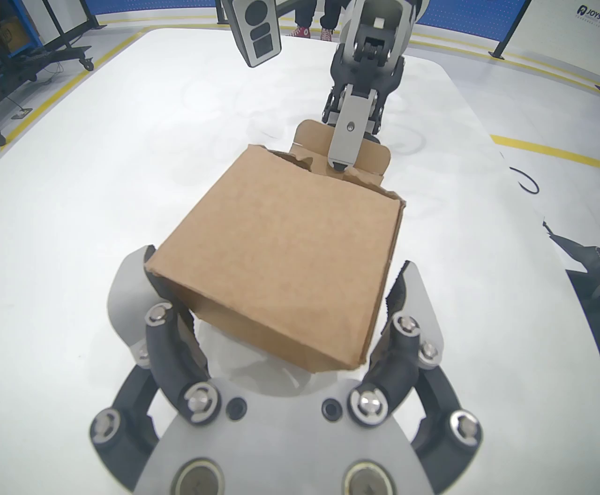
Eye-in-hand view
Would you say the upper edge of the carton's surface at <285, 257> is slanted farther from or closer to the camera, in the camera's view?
farther

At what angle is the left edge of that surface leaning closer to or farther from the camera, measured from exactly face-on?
4° closer

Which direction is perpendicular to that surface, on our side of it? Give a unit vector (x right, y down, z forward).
x=0.12, y=-0.41, z=-0.90

